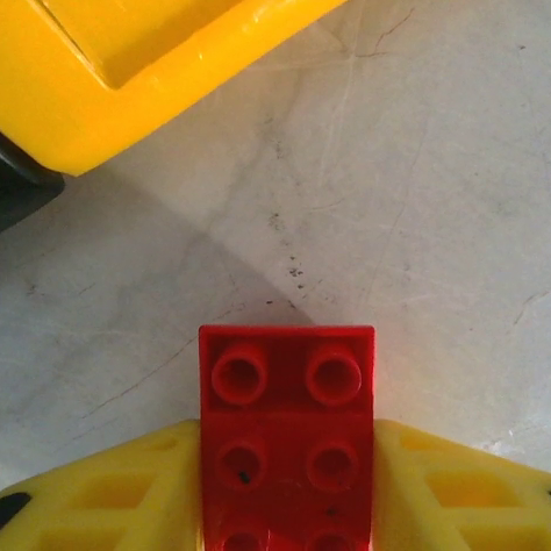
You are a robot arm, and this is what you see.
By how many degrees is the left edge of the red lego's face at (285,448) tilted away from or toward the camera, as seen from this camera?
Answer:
1 deg away from the camera
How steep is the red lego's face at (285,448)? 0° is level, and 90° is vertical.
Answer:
5 deg
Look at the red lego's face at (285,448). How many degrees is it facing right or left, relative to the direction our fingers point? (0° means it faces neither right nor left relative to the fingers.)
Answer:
2 deg left
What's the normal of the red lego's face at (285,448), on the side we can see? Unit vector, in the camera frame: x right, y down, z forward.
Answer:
x=-0.04, y=0.03, z=-1.00
